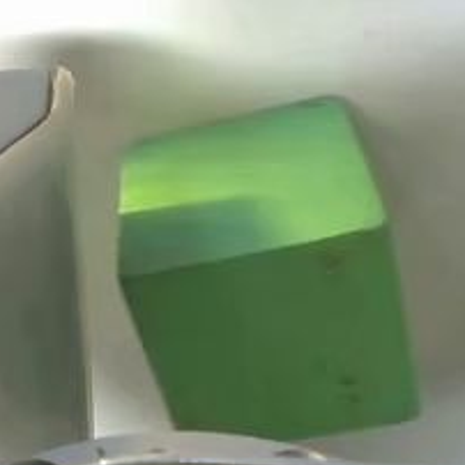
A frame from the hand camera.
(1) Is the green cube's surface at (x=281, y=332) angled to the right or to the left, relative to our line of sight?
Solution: Right.
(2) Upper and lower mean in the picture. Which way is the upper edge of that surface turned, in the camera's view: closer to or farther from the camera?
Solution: Closer.
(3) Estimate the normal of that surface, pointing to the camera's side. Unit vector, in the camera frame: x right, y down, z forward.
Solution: [0.08, 0.54, -0.84]
